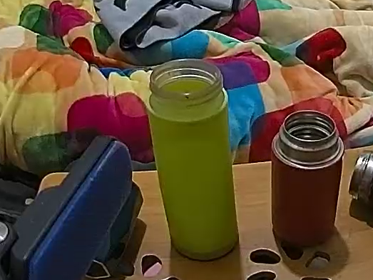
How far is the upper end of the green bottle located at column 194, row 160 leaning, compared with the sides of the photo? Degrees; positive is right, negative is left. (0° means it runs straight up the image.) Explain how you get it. Ends: upper column 184, row 59; lower column 209, row 259
Result: -7
